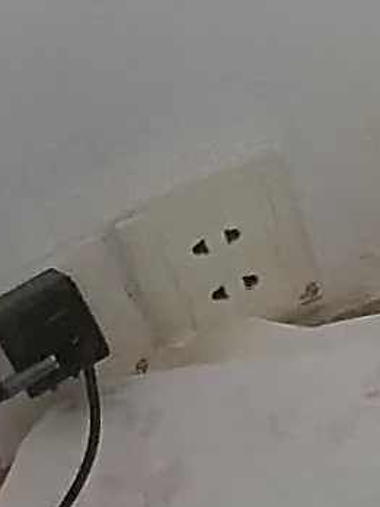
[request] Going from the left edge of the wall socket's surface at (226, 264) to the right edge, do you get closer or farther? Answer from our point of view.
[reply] farther
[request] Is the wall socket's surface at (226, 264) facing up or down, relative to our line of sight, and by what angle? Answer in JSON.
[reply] {"direction": "down", "degrees": 2}
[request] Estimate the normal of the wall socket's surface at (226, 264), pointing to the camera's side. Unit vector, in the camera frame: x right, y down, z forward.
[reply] (0.26, 0.01, -0.96)
